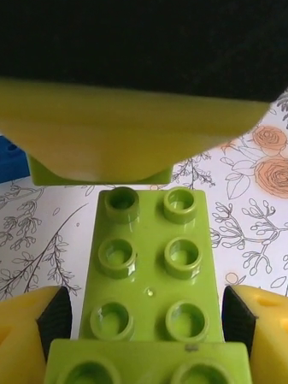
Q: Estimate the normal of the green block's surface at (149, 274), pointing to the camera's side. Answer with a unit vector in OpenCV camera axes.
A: x=-0.02, y=-0.62, z=-0.78
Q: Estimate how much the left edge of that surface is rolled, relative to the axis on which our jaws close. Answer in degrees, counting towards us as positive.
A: 0
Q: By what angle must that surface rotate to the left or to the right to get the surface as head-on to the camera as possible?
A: 0°.
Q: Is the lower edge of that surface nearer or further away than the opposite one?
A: Nearer.
